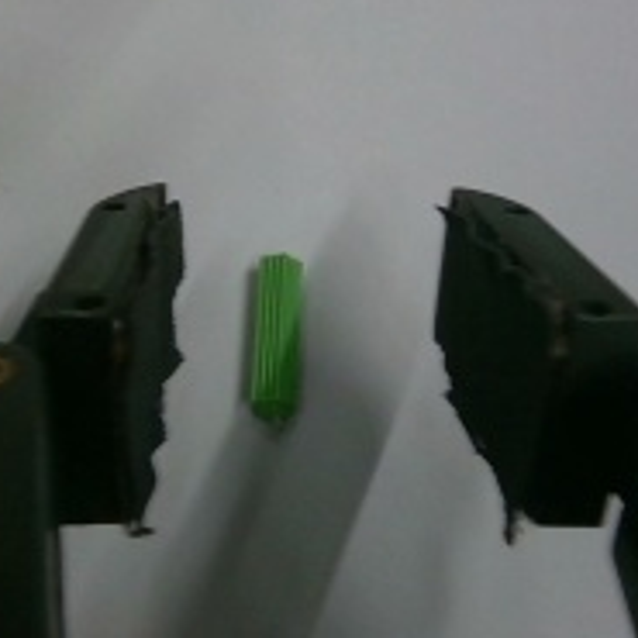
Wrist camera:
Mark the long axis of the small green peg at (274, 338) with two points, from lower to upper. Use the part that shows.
(270, 425) and (277, 252)
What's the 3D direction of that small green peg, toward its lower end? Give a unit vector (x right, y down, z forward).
(-0.02, 0.94, -0.35)
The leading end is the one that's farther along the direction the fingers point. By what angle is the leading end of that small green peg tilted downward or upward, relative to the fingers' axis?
45 degrees upward
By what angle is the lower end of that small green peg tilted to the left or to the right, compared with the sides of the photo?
2 degrees to the left
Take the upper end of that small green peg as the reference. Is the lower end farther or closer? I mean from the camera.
Closer
